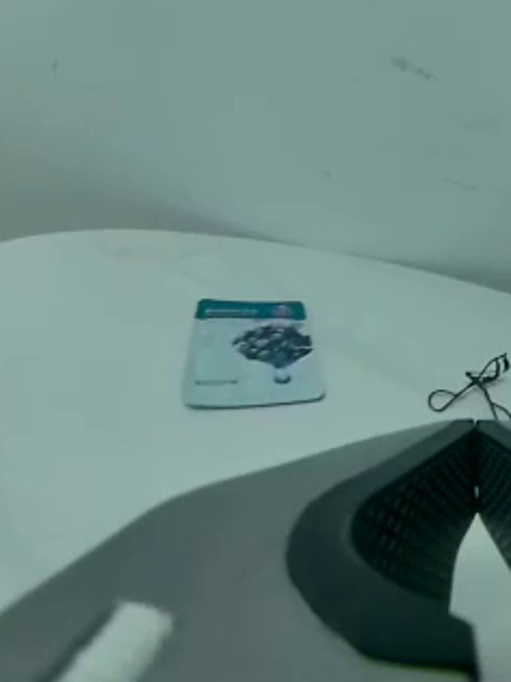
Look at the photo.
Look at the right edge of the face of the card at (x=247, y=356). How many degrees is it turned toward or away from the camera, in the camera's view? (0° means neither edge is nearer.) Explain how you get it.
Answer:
Normal (right, down, forward): (0.00, -0.77, -0.64)
Result: 2° toward the camera.
